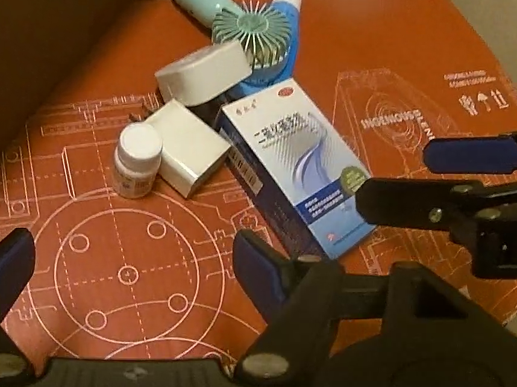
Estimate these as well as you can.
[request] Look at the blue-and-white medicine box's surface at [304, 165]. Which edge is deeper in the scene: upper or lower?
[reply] the upper edge
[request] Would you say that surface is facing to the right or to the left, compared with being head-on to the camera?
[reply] right
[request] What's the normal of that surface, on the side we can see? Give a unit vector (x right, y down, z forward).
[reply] x=0.30, y=-0.44, z=-0.85
